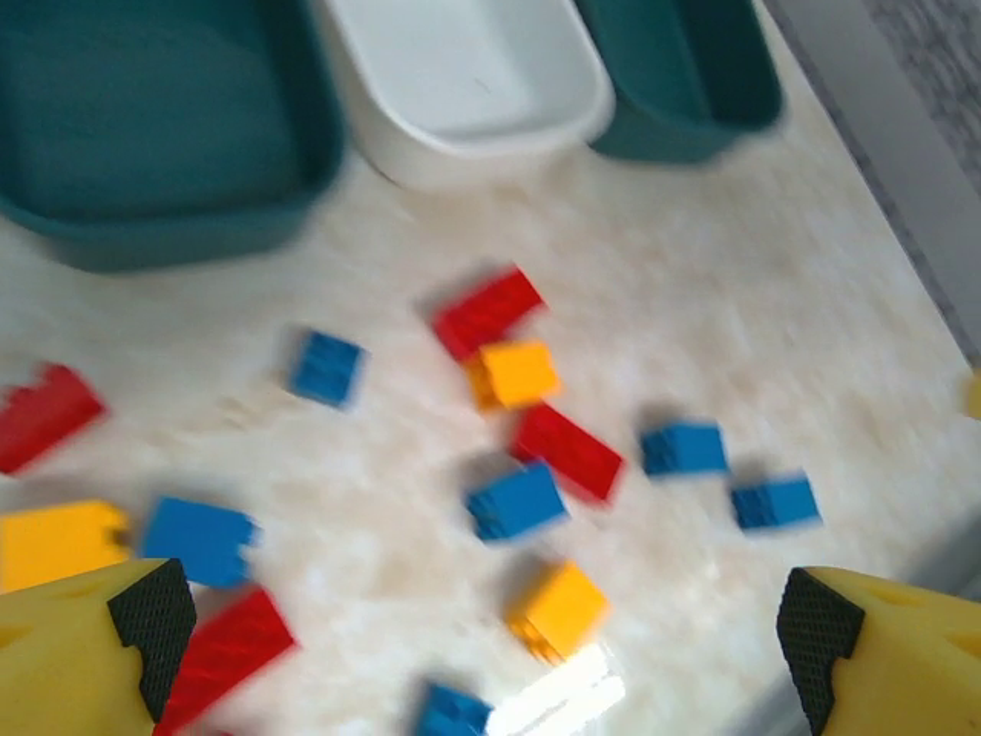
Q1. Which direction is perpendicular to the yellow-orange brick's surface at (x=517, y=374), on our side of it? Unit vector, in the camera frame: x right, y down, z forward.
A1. x=0.38, y=-0.31, z=-0.87

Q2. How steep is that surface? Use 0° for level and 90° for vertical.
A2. 1 degree.

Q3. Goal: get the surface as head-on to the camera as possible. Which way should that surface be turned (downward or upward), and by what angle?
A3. Turn it 19 degrees down.

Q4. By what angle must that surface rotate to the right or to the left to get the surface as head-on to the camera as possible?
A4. Turn it 26 degrees left.

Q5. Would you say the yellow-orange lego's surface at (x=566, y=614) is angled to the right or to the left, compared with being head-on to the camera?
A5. Right.

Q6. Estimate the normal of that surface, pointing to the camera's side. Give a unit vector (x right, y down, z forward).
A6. x=0.35, y=-0.29, z=-0.89

